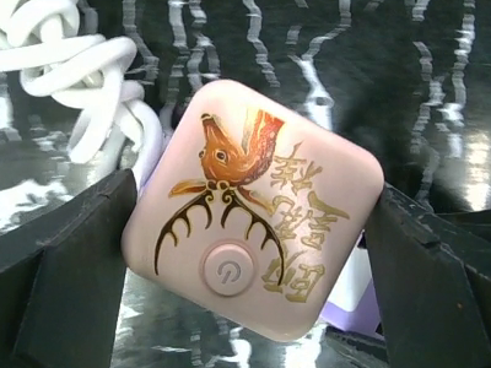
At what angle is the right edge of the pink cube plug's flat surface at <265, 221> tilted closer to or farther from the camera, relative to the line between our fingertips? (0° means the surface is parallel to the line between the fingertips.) 4 deg farther
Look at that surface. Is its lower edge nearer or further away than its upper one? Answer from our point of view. further away
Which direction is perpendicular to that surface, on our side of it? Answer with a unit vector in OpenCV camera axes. x=0.05, y=0.16, z=-0.99
